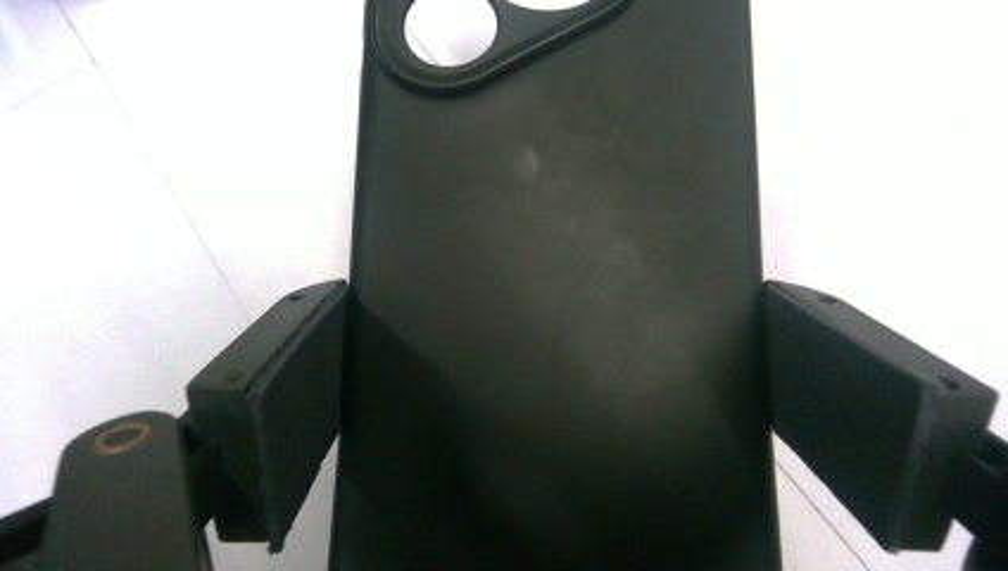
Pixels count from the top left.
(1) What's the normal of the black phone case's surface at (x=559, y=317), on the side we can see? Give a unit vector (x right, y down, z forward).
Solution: (0.04, -0.10, -0.99)
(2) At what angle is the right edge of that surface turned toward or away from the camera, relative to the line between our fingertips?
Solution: 2° away from the camera.
